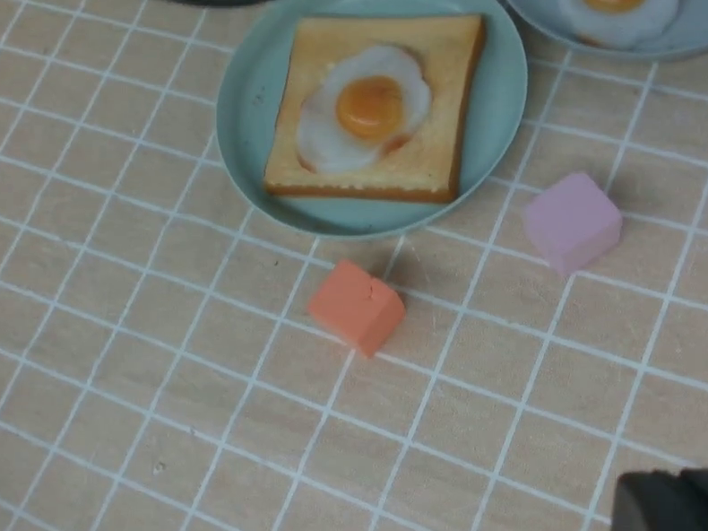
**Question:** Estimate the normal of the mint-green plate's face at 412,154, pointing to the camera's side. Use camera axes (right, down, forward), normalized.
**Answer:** (-0.25, -0.39, -0.89)

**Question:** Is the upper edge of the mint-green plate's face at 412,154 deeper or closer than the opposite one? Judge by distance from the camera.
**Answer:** deeper

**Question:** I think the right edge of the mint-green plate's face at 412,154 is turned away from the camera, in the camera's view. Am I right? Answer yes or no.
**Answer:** no

